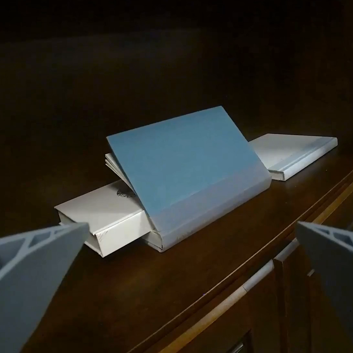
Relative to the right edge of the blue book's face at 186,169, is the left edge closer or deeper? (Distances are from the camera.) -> Closer.
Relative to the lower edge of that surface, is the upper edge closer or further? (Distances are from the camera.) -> Further.
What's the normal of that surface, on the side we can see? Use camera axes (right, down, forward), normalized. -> x=0.38, y=-0.46, z=-0.80
